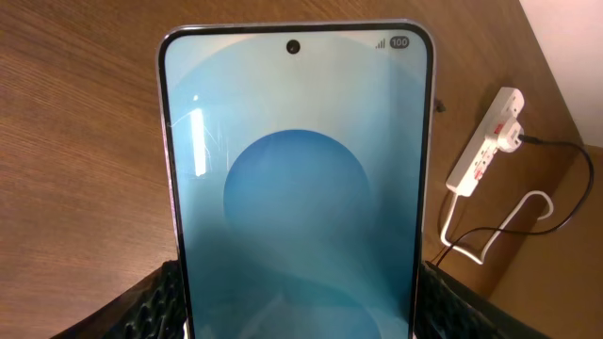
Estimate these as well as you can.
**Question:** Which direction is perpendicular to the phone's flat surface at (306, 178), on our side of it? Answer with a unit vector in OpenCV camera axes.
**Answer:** [-0.01, 0.20, -0.98]

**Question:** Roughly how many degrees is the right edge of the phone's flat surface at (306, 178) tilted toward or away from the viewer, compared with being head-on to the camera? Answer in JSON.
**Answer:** {"direction": "none", "degrees": 0}

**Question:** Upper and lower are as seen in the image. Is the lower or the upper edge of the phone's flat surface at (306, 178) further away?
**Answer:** Lower.

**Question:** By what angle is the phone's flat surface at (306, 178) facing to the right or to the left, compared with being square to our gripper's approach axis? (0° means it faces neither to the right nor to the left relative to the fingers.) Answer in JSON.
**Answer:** {"direction": "none", "degrees": 0}

